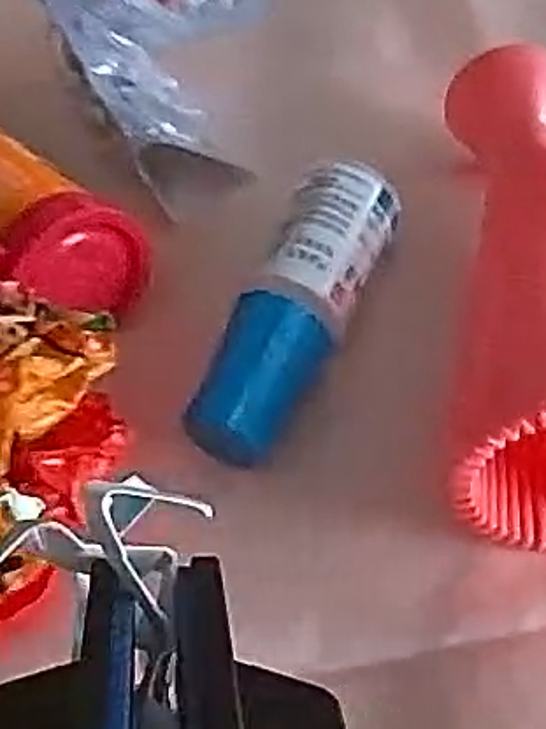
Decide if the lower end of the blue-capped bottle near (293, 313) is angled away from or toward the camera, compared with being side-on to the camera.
Toward the camera.
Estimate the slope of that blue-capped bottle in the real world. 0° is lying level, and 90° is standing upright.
9 deg.
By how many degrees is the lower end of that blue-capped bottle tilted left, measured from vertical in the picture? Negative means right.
27
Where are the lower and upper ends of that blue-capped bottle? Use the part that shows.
(217, 461) and (366, 165)
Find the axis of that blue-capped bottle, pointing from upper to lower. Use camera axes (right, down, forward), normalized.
[-0.42, 0.83, -0.36]
